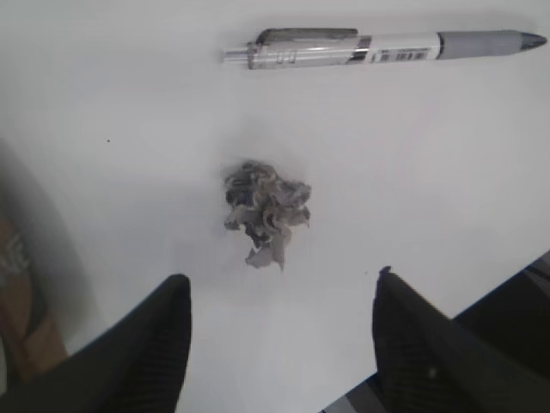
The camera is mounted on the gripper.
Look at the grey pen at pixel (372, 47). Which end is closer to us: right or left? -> Left.
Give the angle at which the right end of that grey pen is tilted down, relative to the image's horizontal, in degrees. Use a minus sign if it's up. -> -1
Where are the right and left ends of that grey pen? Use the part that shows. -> (545, 44) and (224, 50)
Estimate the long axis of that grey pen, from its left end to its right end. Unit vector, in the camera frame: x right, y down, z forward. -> [0.98, -0.08, 0.16]
